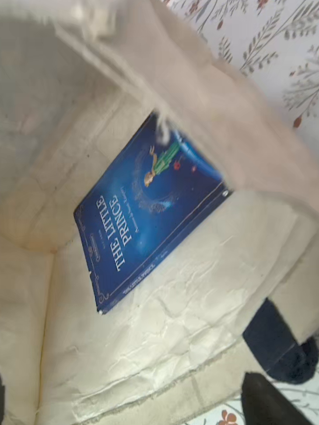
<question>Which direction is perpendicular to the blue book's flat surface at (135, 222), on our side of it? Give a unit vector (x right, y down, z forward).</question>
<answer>(-0.61, -0.24, -0.76)</answer>
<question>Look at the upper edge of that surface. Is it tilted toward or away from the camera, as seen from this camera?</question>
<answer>away from the camera</answer>
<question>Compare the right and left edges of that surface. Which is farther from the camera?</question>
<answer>the left edge</answer>
